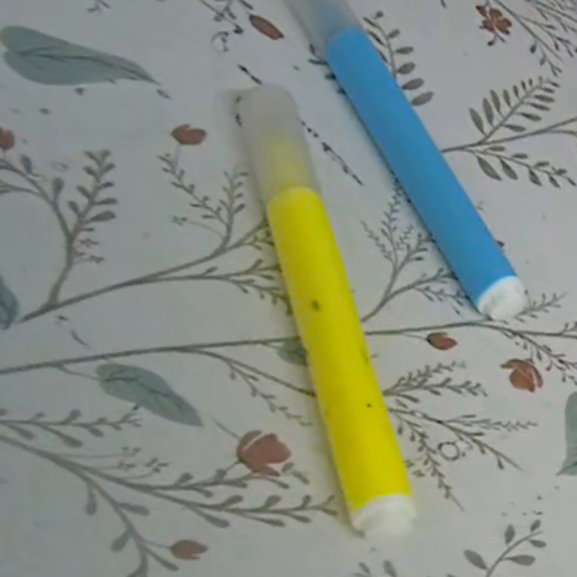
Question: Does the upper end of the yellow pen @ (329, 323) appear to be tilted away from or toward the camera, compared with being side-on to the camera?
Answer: Away.

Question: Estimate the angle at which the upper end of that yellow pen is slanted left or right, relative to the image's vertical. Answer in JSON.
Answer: {"direction": "left", "degrees": 16}

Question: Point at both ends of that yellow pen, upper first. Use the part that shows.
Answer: (259, 87) and (390, 535)

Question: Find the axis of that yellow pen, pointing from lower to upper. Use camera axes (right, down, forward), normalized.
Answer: [-0.17, -0.78, 0.60]

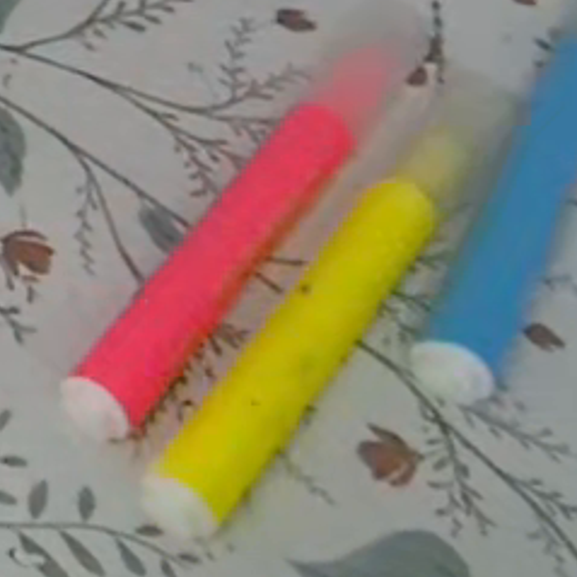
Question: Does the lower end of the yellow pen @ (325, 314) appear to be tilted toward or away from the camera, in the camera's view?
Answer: Toward.

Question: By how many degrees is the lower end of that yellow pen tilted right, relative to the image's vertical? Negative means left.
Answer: -37

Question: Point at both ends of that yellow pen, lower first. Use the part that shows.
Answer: (159, 531) and (498, 88)

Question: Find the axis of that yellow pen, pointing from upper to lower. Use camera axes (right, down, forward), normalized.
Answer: [-0.51, 0.67, -0.54]

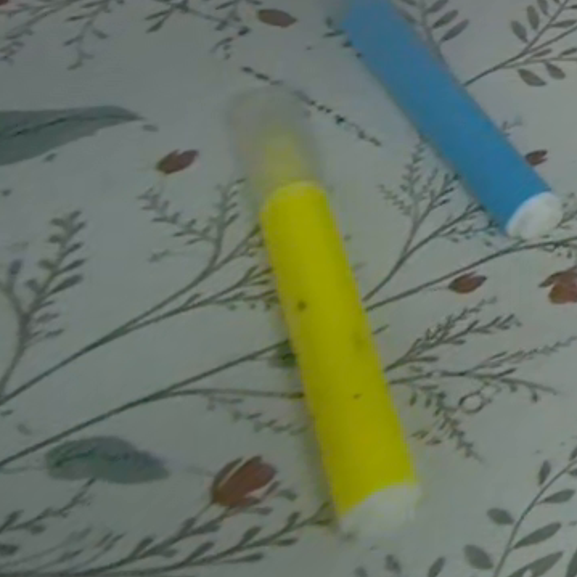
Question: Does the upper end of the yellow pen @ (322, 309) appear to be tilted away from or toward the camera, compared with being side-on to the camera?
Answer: Away.

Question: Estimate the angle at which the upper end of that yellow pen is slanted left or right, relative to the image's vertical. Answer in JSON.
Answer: {"direction": "left", "degrees": 16}

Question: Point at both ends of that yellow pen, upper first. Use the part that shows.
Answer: (259, 86) and (386, 534)

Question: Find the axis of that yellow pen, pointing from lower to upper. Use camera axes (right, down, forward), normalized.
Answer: [-0.23, -0.78, 0.58]

